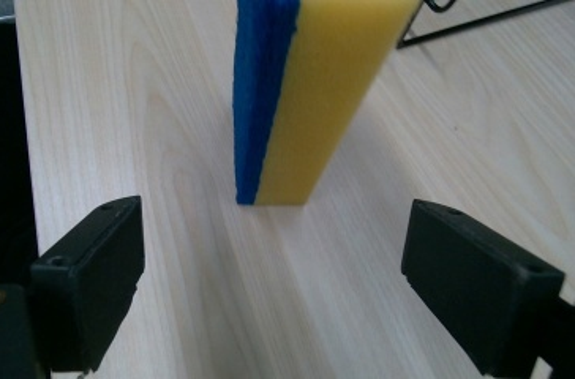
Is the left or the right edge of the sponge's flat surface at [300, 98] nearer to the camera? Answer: Left.
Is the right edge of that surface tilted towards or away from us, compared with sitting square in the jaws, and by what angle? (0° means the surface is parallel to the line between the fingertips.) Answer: 1° away.
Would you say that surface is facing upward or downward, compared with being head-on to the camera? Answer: Down.
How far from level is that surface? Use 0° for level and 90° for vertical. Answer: 89°.
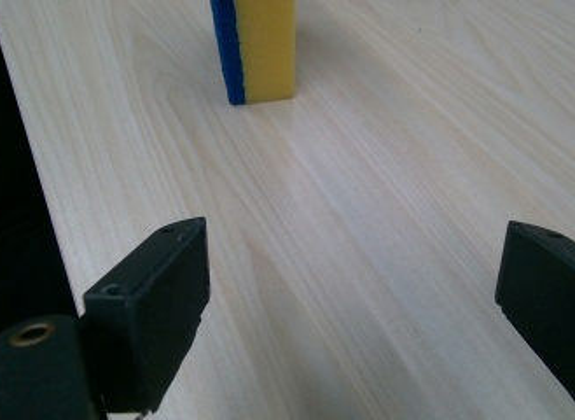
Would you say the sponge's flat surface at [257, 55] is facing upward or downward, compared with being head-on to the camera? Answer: Down.
